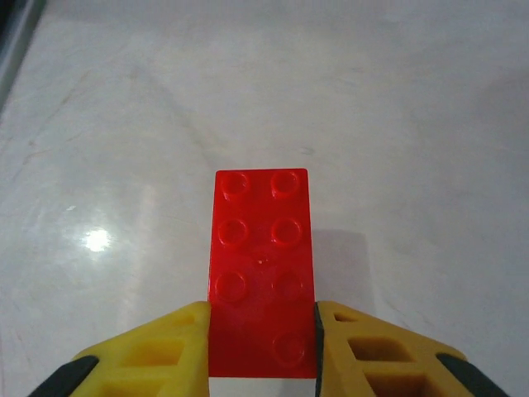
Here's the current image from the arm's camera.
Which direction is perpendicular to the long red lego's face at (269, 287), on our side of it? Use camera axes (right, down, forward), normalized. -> x=-0.05, y=-0.33, z=-0.94
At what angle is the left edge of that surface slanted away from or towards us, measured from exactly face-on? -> away from us by 2°
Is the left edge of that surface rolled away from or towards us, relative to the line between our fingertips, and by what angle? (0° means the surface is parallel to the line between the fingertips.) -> away from us by 3°
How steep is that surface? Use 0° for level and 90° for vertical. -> 2°
